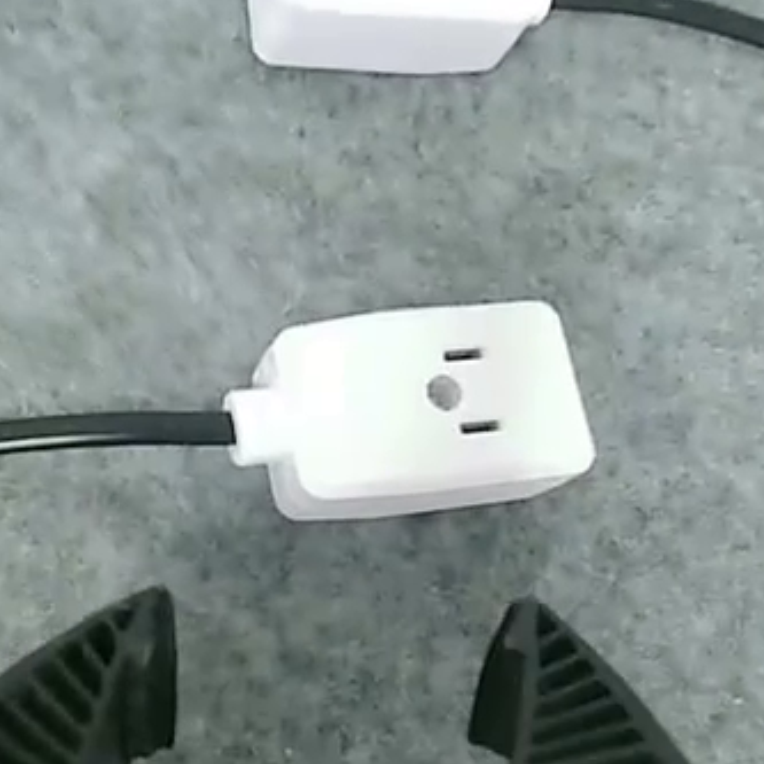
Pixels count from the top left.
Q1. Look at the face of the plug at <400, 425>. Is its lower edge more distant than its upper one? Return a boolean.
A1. False

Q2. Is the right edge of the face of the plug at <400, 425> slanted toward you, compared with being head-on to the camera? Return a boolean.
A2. False

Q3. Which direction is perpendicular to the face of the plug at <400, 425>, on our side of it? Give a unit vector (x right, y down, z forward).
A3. x=0.32, y=-0.33, z=-0.89

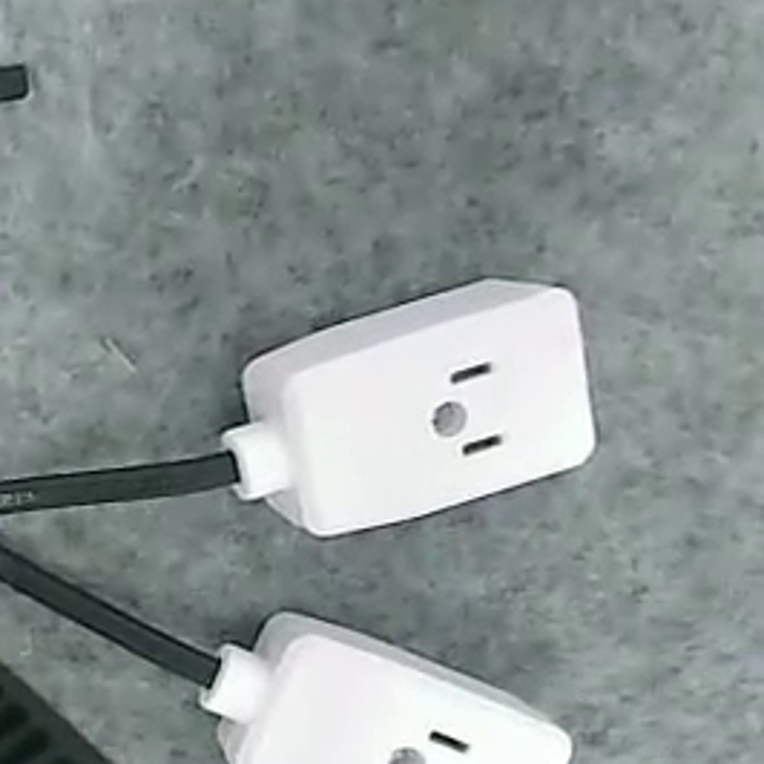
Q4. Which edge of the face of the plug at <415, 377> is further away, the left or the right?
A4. Right

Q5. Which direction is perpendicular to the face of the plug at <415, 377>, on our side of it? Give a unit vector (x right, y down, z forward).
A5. x=0.43, y=0.10, z=-0.90

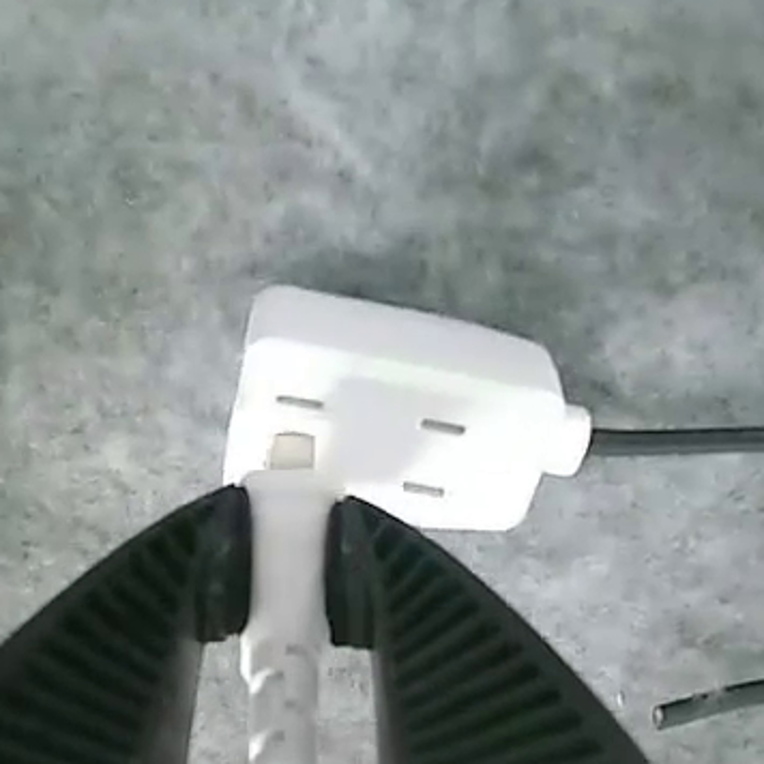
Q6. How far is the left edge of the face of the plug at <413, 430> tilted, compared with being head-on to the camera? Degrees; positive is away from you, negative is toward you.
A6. -6

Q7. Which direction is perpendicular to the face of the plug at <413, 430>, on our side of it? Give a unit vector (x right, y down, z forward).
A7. x=0.06, y=0.52, z=-0.85

